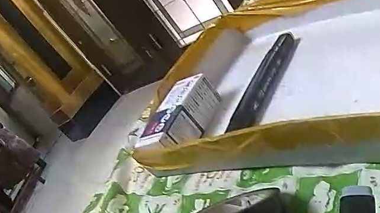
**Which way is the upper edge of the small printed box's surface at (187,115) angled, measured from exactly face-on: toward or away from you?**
Away

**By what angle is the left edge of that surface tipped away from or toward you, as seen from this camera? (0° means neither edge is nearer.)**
40° toward

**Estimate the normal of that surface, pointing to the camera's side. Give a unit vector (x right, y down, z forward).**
[0.64, -0.20, -0.74]

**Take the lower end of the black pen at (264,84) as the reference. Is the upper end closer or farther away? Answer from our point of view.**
Farther away

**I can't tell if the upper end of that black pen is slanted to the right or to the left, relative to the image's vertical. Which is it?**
Right

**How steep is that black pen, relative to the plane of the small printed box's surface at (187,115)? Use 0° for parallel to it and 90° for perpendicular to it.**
1°

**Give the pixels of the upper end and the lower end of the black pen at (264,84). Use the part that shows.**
(293,34) and (237,136)

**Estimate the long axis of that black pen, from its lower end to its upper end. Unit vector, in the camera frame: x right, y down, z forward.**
[0.42, -0.70, 0.58]

